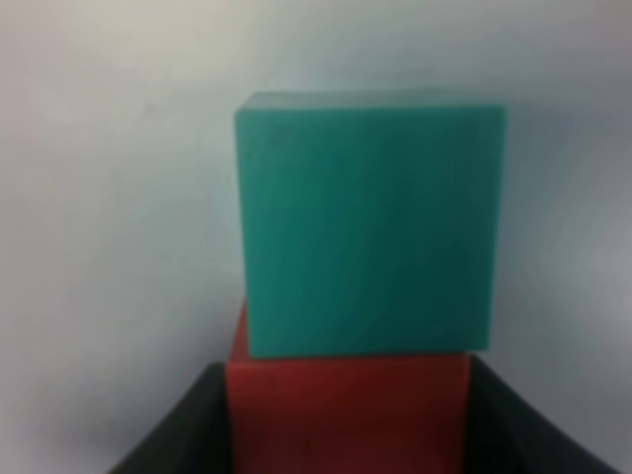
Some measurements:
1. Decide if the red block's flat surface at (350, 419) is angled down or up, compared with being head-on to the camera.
down
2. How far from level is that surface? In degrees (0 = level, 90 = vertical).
3 degrees
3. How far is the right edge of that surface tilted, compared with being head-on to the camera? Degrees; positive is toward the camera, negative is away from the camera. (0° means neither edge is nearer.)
-6
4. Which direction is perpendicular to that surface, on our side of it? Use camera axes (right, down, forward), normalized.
(0.04, 0.29, -0.96)
